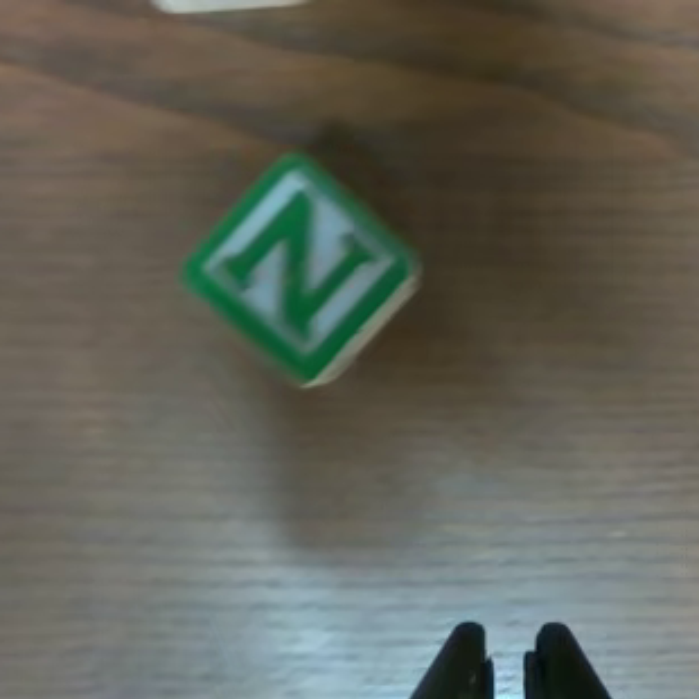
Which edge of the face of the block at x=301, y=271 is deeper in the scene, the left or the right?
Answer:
Left.
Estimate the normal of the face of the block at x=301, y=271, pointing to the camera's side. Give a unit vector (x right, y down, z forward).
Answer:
[-0.08, -0.04, -1.00]
